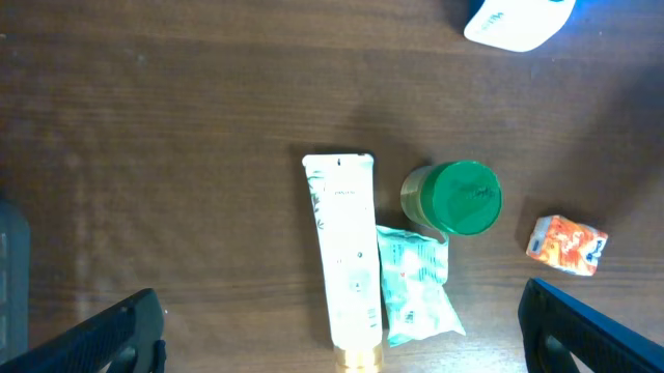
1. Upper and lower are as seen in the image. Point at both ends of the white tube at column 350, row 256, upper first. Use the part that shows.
column 340, row 152 and column 360, row 372
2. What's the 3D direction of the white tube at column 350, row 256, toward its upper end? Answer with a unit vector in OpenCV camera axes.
(-0.08, -0.99, 0.15)
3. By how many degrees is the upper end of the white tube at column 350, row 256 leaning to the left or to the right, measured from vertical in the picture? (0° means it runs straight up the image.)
5 degrees to the left.
